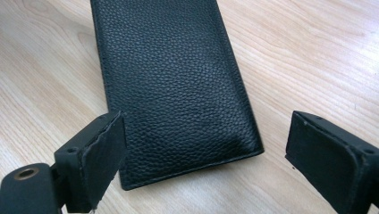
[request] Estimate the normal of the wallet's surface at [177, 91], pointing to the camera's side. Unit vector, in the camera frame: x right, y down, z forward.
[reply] x=0.11, y=-0.34, z=-0.93
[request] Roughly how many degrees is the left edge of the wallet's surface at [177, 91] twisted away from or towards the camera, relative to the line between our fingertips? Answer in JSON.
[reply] {"direction": "towards", "degrees": 6}
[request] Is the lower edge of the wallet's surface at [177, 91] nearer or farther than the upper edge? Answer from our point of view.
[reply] Nearer
